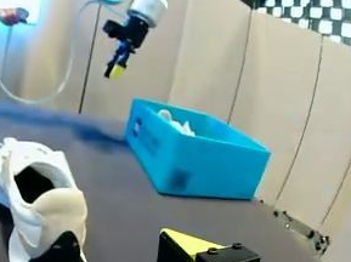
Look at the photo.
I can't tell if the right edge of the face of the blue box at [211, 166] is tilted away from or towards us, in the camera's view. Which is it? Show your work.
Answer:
Normal (right, down, forward): [0.40, 0.31, -0.86]
Result: Away
